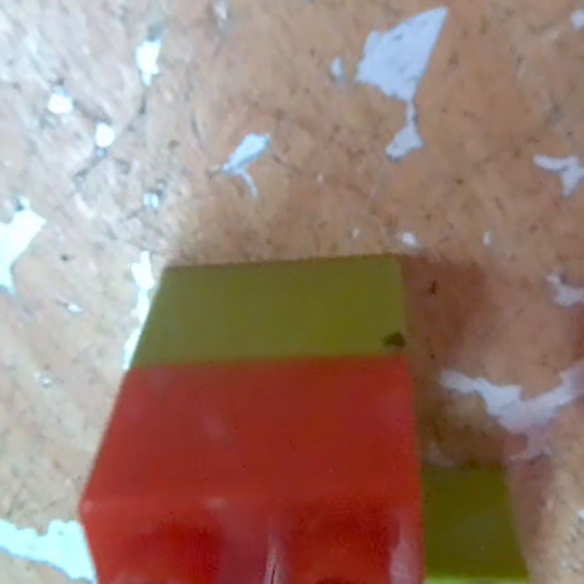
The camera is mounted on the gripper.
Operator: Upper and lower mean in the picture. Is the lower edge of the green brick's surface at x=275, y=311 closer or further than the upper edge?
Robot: Closer
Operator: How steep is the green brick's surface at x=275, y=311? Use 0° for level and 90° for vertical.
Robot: 89 degrees
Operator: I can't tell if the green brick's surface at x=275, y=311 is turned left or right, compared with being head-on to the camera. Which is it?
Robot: Left
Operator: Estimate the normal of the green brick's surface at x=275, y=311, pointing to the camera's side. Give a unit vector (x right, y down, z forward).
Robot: [-0.09, -0.83, -0.54]
